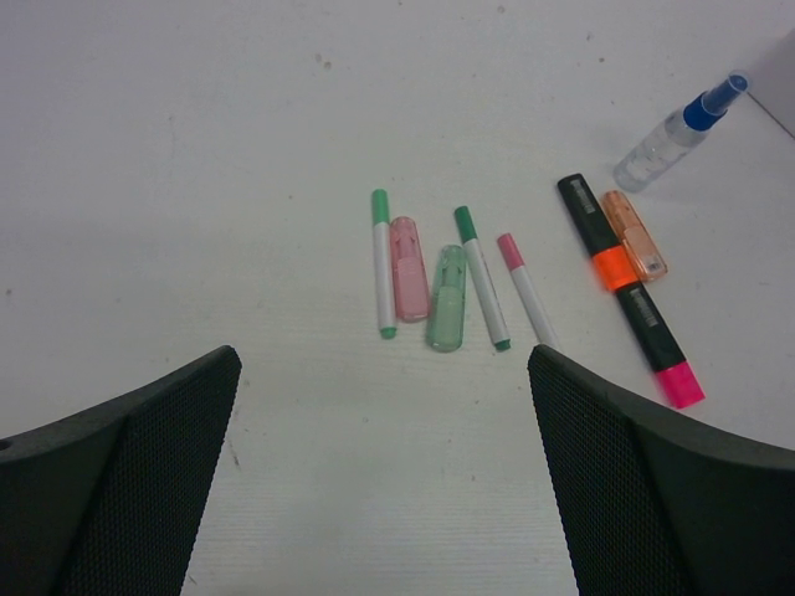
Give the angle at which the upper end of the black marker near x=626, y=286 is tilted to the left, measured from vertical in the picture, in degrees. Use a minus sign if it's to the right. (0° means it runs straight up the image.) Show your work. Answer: Ends: upper x=566, y=176; lower x=690, y=406
Result: 28
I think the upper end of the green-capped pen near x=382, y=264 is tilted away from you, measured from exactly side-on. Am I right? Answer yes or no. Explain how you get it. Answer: Ends: upper x=378, y=189; lower x=386, y=338
Axis, lower to upper (right, down, forward): (-0.06, -0.97, 0.24)
Result: Yes
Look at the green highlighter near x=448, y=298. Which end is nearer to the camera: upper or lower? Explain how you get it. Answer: Ends: upper x=453, y=244; lower x=443, y=352
Axis, lower to upper (right, down, forward): (0.12, -0.94, 0.32)
Result: The lower end
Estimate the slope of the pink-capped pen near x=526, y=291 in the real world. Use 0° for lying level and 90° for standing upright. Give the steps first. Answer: Ends: upper x=503, y=234; lower x=550, y=349
Axis, lower to upper (right, down, forward): (-0.33, -0.92, 0.21)
Up: (0.08, -0.25, -0.97)
Result: 0°
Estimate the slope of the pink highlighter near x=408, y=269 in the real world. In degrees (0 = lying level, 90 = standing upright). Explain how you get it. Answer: Ends: lower x=414, y=322; upper x=402, y=216
Axis, upper to lower (right, down, forward): (0.10, 0.95, -0.30)
Up: (0.08, -0.25, -0.97)
Result: 4°
